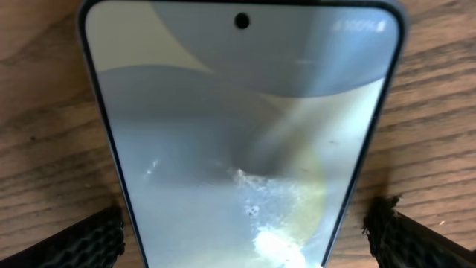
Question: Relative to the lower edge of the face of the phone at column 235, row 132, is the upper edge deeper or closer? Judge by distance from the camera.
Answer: Closer.

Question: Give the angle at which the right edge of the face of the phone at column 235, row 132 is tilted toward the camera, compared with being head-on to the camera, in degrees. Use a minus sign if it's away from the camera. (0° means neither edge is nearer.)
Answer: 1

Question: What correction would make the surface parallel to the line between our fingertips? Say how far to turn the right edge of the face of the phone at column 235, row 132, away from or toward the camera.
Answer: 0 deg.

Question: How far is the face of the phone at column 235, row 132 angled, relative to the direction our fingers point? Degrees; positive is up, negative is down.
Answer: -4

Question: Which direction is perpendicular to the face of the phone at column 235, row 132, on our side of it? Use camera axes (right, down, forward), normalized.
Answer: x=-0.01, y=0.50, z=-0.86

